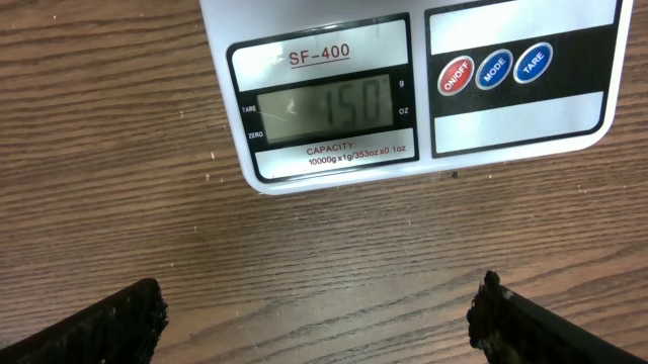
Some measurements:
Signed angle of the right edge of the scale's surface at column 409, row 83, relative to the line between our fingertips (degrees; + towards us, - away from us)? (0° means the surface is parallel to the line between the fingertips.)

1

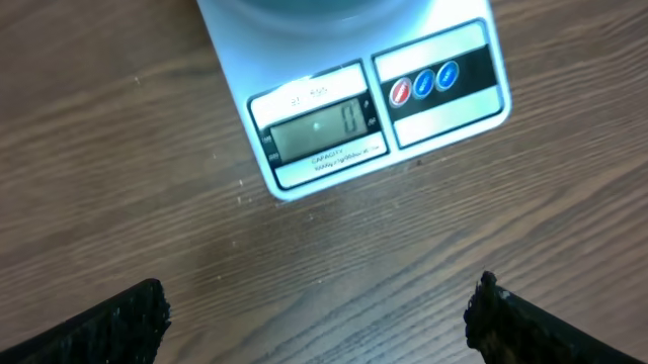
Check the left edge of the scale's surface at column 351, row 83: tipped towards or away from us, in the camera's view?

Towards.

